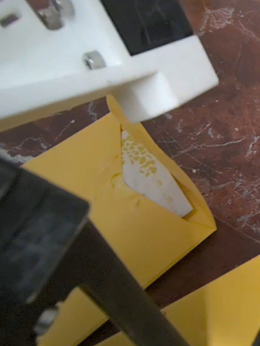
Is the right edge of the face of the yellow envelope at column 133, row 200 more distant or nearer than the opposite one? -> nearer
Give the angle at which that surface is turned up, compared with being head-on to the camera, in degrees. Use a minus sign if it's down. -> 31
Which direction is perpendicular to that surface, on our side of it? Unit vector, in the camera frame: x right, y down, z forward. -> [-0.45, -0.52, -0.72]
